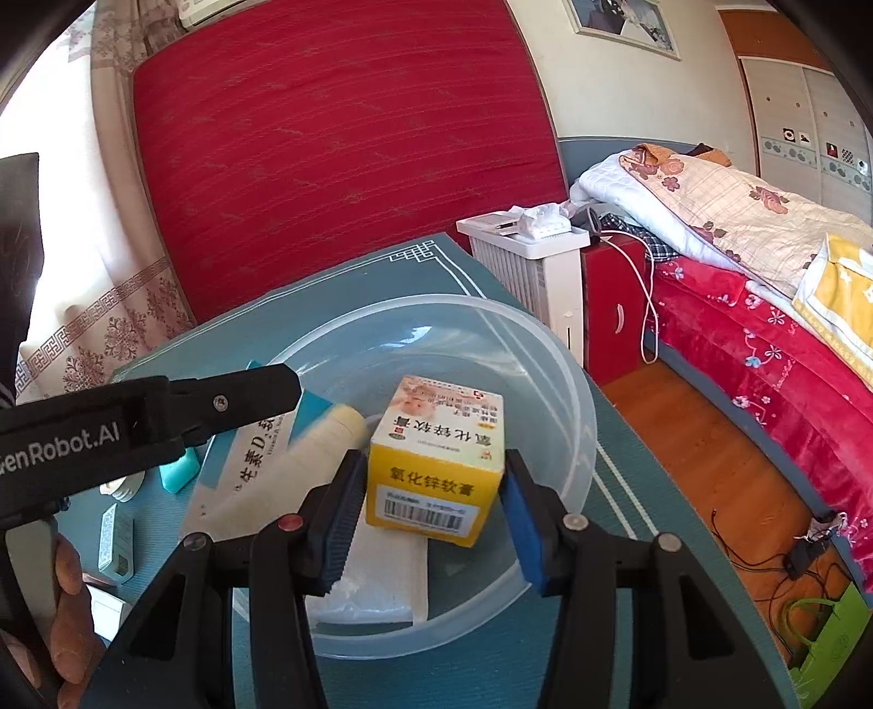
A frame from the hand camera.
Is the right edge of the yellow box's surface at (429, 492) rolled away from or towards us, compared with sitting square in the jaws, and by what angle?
Towards us by 10 degrees.
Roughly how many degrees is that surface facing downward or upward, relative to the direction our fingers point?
Downward by 8 degrees.
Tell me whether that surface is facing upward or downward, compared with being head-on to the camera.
Downward.
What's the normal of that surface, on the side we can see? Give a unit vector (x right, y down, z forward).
(-0.15, 0.33, -0.93)
